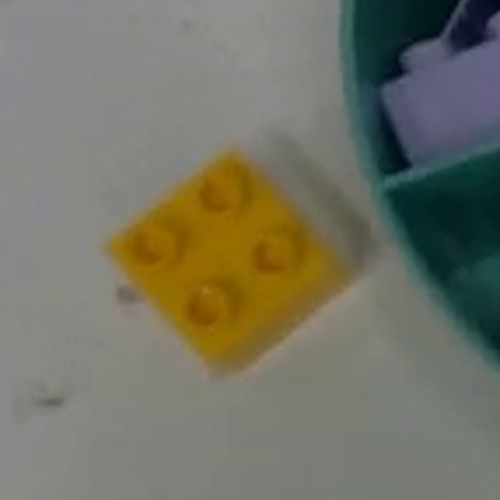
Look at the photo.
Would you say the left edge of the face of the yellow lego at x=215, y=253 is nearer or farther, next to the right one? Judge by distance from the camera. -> farther
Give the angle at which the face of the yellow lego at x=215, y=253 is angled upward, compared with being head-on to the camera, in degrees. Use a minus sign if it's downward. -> 12
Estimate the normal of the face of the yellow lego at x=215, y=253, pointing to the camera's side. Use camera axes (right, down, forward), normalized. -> [-0.27, -0.21, -0.94]
